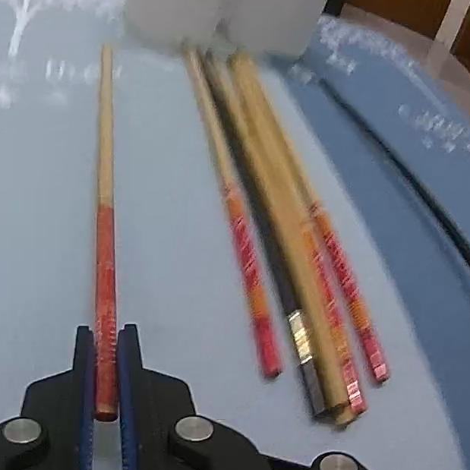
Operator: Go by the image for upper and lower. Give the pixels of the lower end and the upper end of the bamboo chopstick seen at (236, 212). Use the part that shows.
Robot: (272, 377) and (188, 49)
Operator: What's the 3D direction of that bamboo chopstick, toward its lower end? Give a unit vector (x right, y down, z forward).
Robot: [0.18, 0.77, -0.62]
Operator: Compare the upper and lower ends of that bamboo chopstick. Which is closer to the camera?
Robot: The lower end.
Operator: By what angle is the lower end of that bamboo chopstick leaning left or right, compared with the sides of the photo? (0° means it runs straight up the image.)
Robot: 14° right.
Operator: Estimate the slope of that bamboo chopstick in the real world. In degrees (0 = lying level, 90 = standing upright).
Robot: 0°.
